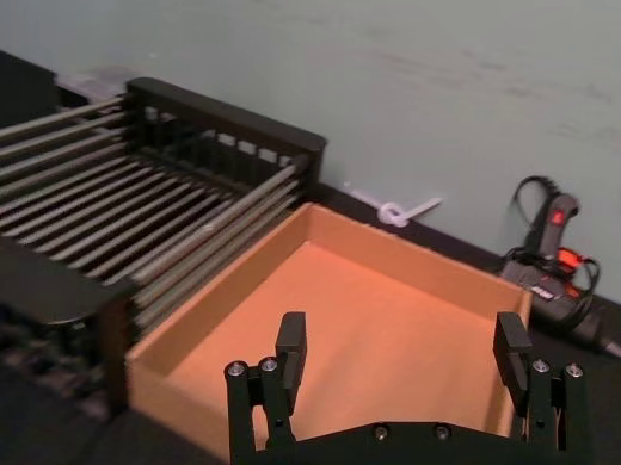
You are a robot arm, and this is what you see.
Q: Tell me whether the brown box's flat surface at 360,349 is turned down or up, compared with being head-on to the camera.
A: Up.
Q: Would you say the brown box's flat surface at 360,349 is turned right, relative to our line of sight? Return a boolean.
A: True
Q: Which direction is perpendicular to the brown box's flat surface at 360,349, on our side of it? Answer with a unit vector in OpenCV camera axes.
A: (0.11, -0.81, -0.58)
